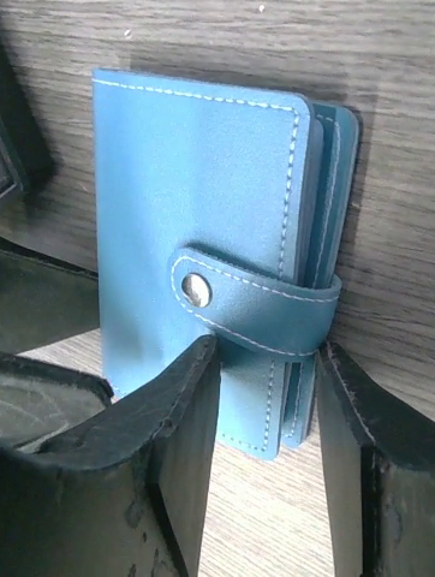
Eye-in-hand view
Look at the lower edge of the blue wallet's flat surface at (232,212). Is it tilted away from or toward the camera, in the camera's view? away
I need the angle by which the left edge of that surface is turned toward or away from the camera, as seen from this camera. away by 36 deg
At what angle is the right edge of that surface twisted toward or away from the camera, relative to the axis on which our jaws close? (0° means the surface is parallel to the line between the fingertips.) toward by 30 deg
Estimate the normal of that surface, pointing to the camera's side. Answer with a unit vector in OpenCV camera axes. (-0.60, 0.32, -0.74)
